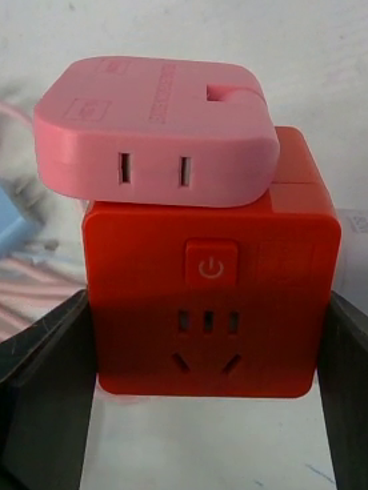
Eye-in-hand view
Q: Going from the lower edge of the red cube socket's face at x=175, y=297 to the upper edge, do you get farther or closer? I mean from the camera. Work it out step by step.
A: Normal (right, down, forward): [-0.03, 0.55, -0.83]
Result: Closer
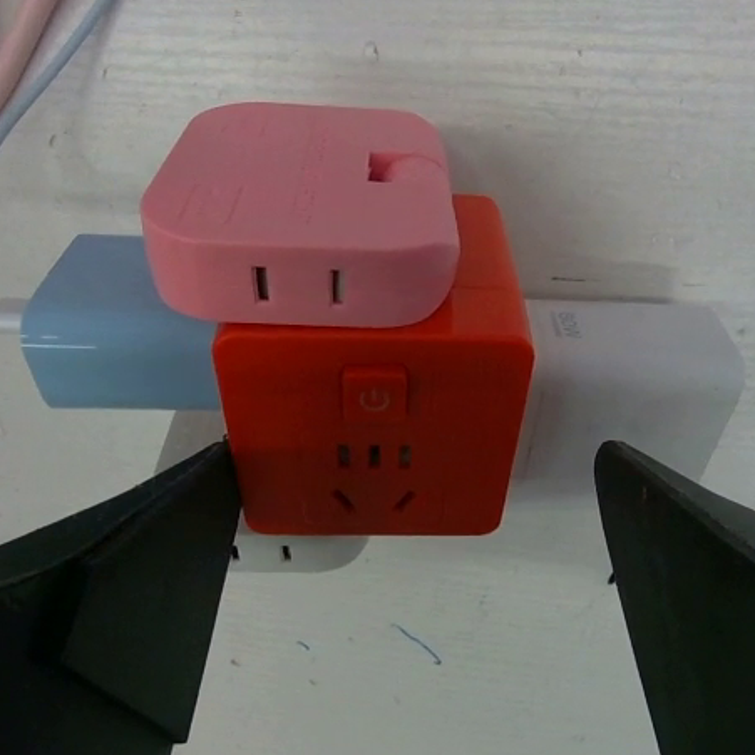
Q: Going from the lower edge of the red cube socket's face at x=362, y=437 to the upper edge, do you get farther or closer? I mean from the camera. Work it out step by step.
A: Normal (right, down, forward): [-0.04, 0.63, -0.78]
Result: Closer
